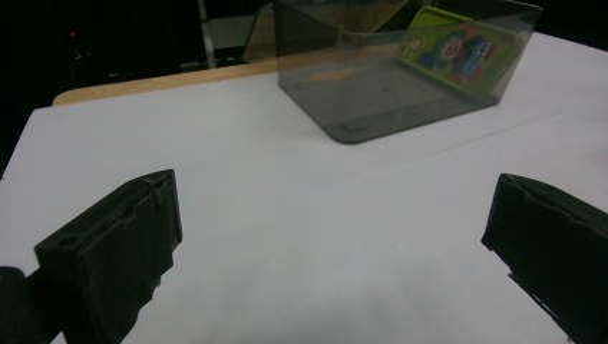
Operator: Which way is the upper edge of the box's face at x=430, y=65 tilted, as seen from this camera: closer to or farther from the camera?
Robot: closer
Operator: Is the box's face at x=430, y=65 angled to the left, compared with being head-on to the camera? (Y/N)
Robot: N
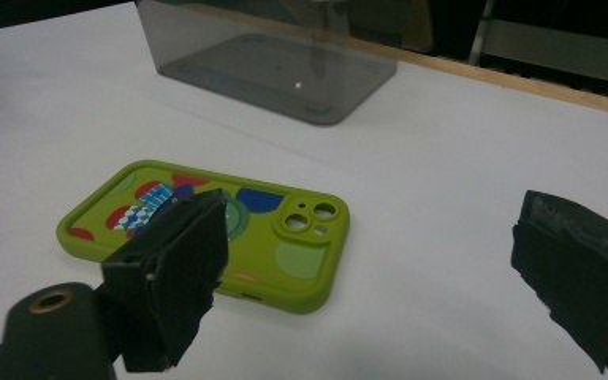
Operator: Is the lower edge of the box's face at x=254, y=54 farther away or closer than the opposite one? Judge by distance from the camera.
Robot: farther away
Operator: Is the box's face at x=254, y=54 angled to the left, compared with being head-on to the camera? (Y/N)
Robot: Y
